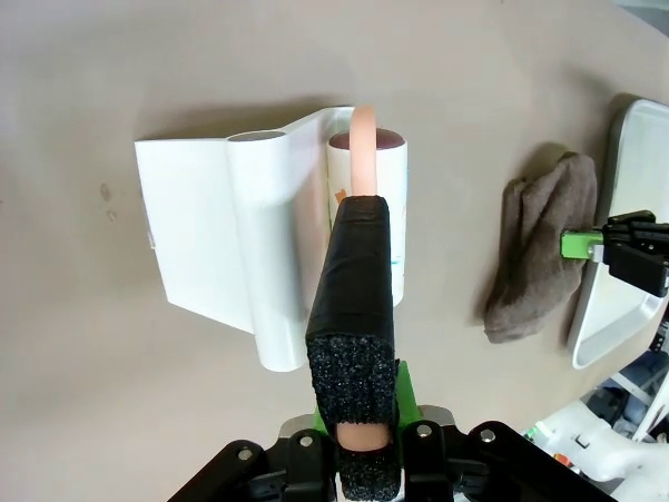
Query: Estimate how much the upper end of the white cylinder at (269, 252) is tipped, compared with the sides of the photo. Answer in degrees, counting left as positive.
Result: 7
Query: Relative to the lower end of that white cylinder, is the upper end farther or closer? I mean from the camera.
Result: Closer.
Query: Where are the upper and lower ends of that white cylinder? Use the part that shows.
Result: (256, 132) and (286, 371)
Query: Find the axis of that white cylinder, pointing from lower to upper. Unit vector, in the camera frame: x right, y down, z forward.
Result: (-0.04, -0.90, -0.42)
